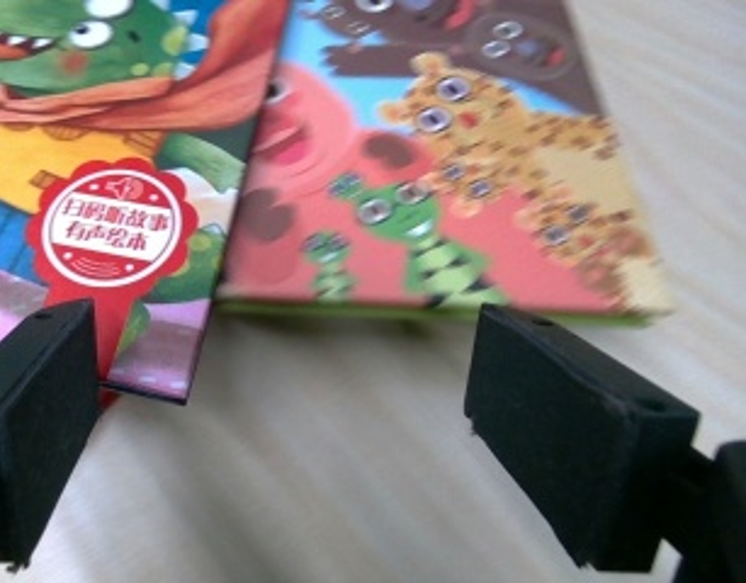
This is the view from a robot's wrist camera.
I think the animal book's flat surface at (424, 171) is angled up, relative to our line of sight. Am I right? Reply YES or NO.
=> YES
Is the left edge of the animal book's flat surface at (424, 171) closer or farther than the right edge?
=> closer
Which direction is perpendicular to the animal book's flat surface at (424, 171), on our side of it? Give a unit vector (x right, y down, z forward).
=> [0.24, -0.43, -0.87]
